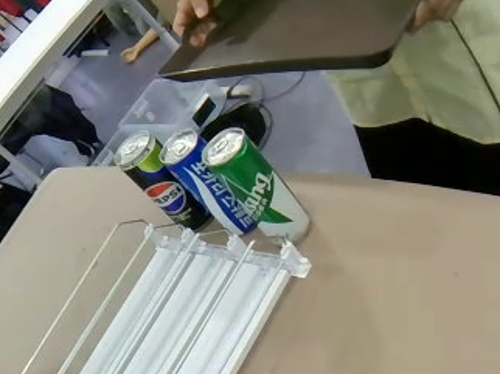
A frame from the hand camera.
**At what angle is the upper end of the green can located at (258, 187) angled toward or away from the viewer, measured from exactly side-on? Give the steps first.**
Ends: upper (214, 137); lower (300, 239)
Axis, lower to upper (right, down, forward): [-0.59, -0.69, -0.42]
Result: Toward by 26°

